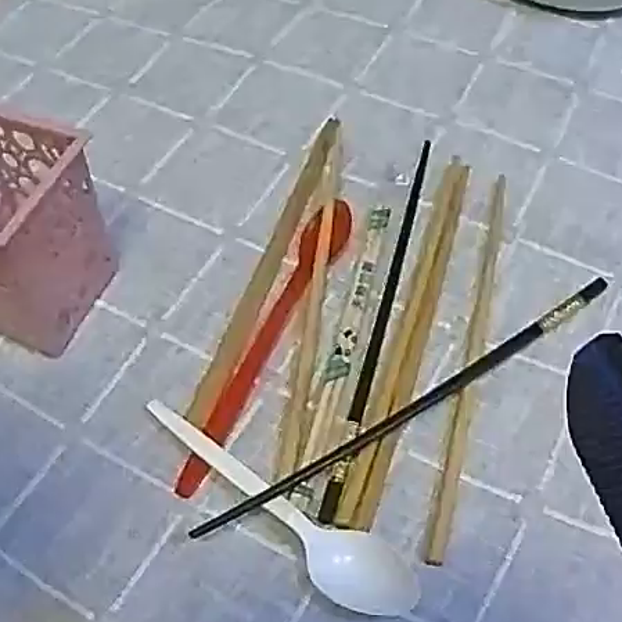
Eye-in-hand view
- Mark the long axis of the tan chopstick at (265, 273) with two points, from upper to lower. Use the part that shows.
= (335, 119) and (194, 426)
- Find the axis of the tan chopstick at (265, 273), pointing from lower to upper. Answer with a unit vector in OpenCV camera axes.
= x=0.31, y=-0.78, z=0.54
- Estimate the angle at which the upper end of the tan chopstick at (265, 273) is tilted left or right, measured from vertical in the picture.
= Right by 25 degrees.
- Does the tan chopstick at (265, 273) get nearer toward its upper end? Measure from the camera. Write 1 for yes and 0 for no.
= 0
